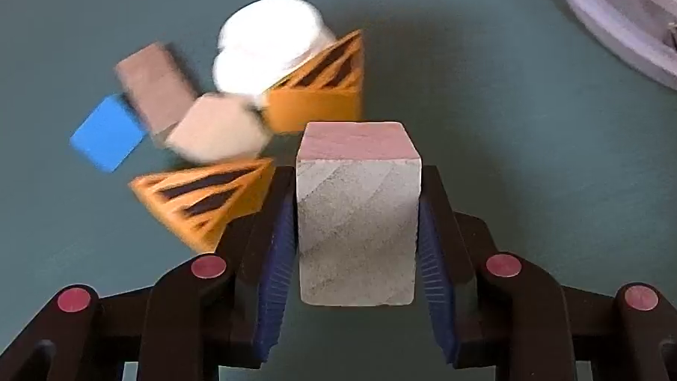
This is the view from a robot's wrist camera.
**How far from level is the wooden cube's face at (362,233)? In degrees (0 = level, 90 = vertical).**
52°

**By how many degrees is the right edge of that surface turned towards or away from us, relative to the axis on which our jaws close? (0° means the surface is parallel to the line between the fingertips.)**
1° towards us

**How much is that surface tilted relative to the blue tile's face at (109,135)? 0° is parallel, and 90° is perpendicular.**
39°

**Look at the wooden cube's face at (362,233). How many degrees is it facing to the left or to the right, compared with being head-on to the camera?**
0°

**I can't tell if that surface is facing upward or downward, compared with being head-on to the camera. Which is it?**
downward

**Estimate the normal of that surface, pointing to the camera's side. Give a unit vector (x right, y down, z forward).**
(-0.05, 0.42, -0.91)

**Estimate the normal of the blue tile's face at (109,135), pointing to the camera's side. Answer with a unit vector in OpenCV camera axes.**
(0.53, 0.11, -0.84)

